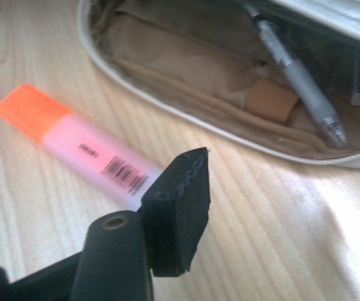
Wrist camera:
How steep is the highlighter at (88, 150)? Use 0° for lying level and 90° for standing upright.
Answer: 0°
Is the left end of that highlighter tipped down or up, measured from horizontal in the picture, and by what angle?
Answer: 36° up
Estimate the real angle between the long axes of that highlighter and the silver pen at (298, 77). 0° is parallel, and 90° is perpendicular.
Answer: 30°
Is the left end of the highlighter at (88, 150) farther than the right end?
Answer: yes
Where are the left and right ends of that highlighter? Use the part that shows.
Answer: (9, 93) and (149, 194)
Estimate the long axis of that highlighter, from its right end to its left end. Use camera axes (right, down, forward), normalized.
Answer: x=-0.73, y=-0.49, z=0.48
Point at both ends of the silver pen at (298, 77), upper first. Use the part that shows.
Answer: (246, 3) and (345, 145)
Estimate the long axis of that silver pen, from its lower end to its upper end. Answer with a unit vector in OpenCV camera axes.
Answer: x=-0.32, y=-0.81, z=0.48
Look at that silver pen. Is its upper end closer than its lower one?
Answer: no
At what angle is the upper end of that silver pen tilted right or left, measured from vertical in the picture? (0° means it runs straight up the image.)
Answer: 35° left
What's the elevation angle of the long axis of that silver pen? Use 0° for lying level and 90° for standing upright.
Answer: 0°
